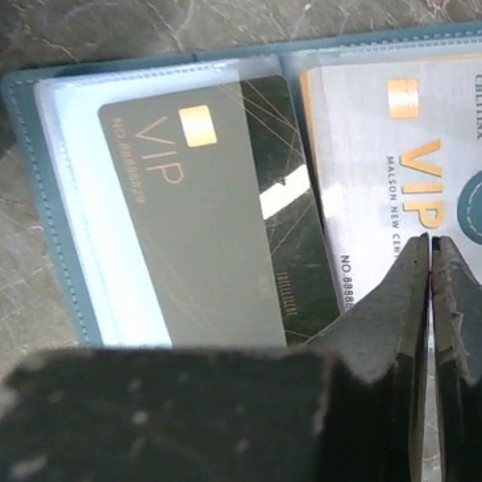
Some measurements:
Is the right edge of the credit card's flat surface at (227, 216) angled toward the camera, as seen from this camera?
Yes
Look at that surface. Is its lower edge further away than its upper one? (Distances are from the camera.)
Yes
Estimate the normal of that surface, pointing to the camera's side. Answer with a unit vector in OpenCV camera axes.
x=-0.28, y=0.37, z=-0.89
